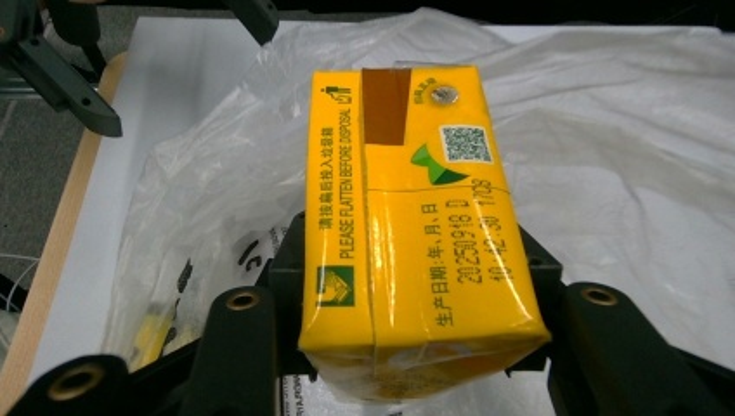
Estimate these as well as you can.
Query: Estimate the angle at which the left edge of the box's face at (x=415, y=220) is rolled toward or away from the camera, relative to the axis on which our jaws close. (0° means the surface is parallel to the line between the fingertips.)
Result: 3° away from the camera
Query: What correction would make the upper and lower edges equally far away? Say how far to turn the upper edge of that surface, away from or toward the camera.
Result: turn it 27° toward the camera
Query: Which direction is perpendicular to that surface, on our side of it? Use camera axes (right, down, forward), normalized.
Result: [-0.04, -0.48, -0.88]
